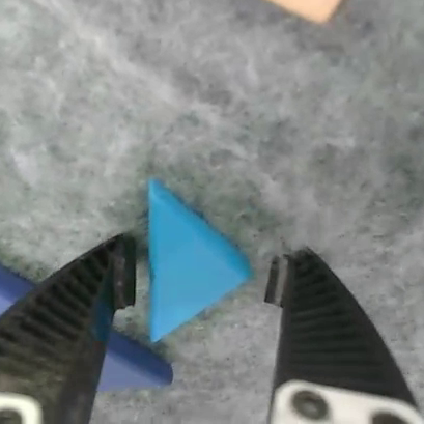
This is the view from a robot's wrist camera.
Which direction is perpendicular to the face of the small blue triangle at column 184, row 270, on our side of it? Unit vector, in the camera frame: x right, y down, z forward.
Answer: x=-0.02, y=0.53, z=-0.85
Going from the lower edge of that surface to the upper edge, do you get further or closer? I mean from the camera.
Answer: Closer.
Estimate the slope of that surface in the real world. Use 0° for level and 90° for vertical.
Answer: 4 degrees.
